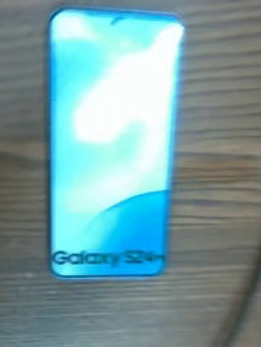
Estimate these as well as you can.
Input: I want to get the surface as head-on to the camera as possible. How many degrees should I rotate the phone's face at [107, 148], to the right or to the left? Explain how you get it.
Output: Normal (right, down, forward): [0.16, 0.11, -0.98]
Result: Turn it 6° to the left.
